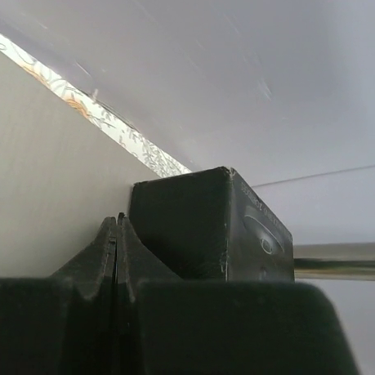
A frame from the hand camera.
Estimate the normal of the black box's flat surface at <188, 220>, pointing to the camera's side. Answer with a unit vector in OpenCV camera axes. x=-0.52, y=-0.42, z=-0.74
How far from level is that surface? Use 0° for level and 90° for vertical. 88°
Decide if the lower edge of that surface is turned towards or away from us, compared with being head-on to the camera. towards
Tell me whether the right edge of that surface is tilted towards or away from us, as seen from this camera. towards
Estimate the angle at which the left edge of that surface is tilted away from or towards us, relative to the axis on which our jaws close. 41° away
